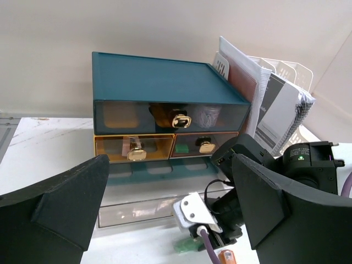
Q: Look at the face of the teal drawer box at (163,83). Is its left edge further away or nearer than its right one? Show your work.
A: Normal (right, down, forward): [0.20, -0.78, -0.59]
Result: nearer
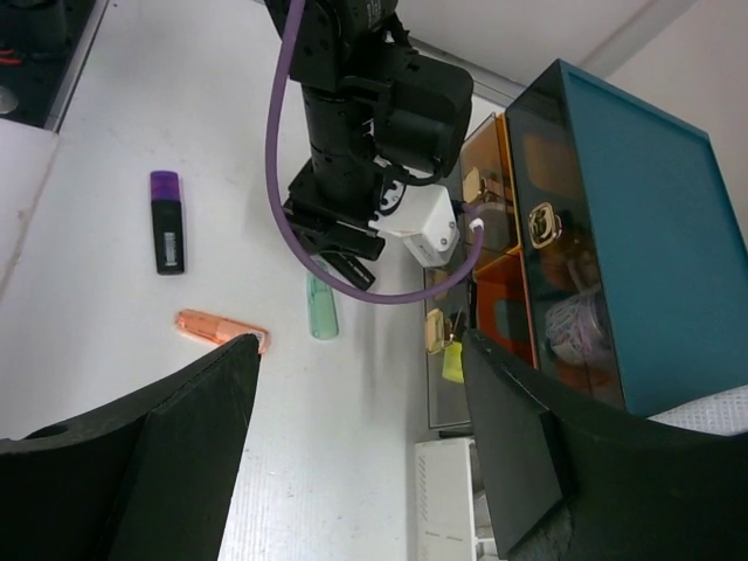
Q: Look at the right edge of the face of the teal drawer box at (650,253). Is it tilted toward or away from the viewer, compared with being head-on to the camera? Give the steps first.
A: Normal (right, down, forward): [0.43, -0.36, -0.83]
Result: away from the viewer
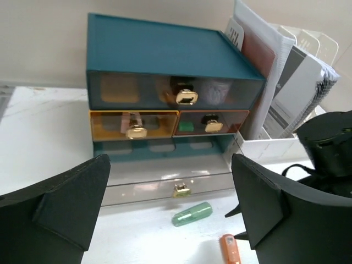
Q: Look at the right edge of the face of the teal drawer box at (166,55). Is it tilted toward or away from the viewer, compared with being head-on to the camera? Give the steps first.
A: Normal (right, down, forward): [0.21, -0.69, -0.69]
Result: away from the viewer
